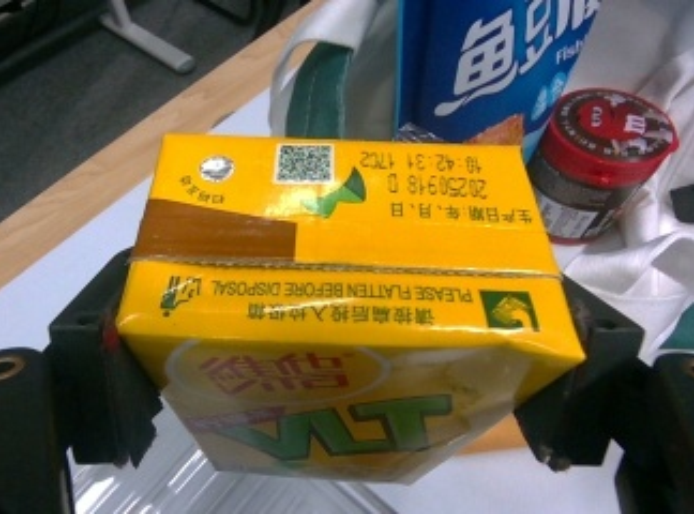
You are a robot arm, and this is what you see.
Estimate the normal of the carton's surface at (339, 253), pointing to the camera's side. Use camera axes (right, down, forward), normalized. [0.09, -0.49, -0.87]
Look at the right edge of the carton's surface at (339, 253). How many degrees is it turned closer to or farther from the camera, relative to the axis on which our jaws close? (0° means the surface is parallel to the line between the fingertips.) 2° closer to the camera.
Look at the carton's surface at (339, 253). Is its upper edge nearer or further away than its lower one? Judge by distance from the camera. Further away.
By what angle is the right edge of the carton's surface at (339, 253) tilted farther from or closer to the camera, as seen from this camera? 5° farther from the camera.
